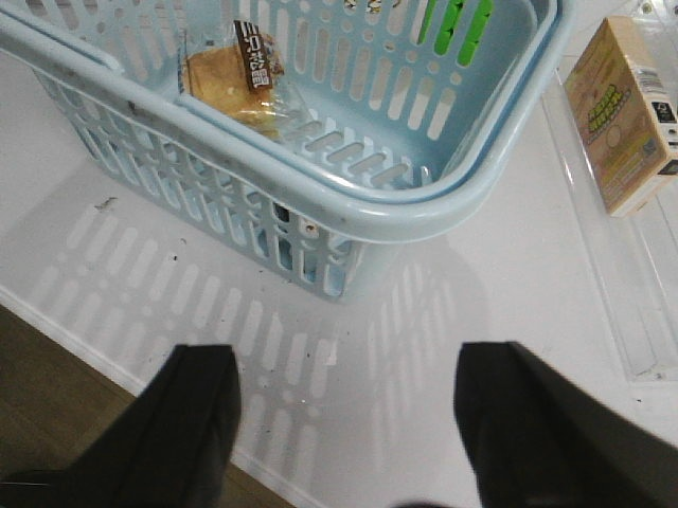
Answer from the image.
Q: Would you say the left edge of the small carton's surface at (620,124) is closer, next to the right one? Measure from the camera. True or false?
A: false
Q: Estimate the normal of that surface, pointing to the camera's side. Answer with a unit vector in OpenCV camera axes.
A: [-0.99, -0.01, -0.12]
